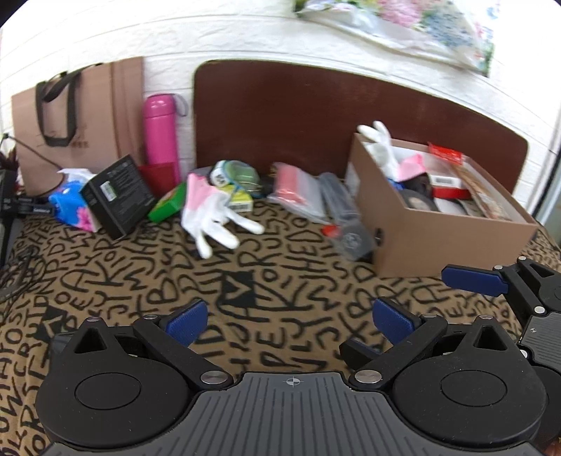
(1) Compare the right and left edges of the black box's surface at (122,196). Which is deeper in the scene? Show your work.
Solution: Normal (right, down, forward): (0.88, -0.25, -0.40)
Result: right
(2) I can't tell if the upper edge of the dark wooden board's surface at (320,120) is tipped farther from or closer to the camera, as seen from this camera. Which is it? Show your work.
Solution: Normal (right, down, forward): (0.01, 0.57, -0.82)
Result: closer
